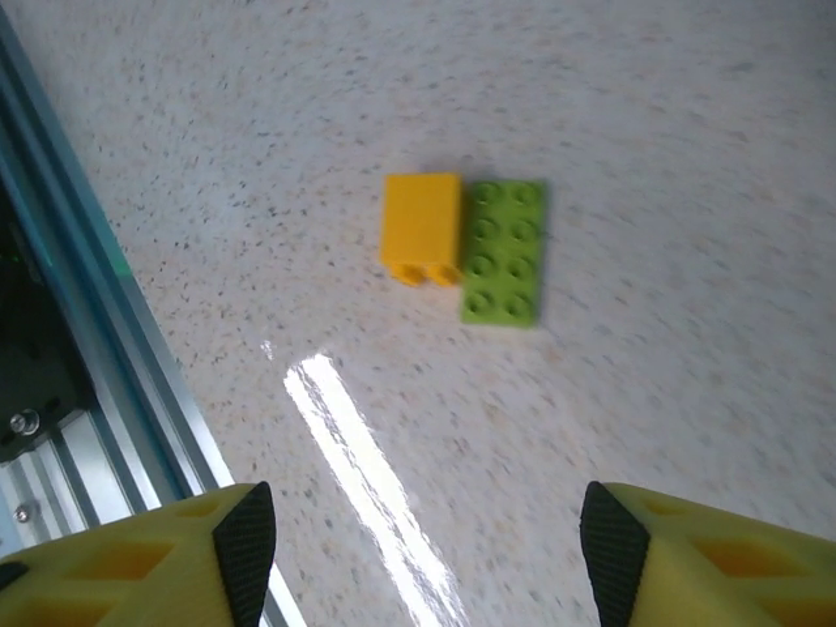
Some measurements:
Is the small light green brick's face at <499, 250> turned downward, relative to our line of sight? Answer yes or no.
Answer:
no
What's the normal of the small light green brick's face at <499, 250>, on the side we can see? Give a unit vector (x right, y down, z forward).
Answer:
x=-0.17, y=-0.09, z=-0.98
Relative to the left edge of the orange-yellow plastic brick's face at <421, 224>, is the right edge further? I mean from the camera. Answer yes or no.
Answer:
no
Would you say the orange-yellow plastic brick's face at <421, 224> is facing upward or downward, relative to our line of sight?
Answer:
up
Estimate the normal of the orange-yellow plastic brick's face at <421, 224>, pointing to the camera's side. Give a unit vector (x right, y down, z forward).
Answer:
x=-0.25, y=-0.10, z=-0.96
